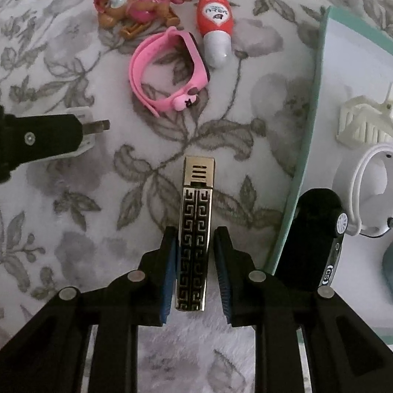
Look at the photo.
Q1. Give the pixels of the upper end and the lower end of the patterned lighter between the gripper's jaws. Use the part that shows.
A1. (202, 157) and (187, 311)

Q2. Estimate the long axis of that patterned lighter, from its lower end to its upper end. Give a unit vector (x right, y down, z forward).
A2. (0.09, -1.00, 0.00)

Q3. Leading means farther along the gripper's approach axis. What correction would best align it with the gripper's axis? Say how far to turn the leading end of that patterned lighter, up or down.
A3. Turn it down by 70°.

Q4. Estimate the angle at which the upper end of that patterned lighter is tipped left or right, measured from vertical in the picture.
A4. Right by 5°.

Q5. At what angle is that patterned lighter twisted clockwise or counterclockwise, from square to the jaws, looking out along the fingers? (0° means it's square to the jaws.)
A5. Clockwise by 5°.

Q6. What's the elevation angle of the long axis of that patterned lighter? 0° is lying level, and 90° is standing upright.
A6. 5°.

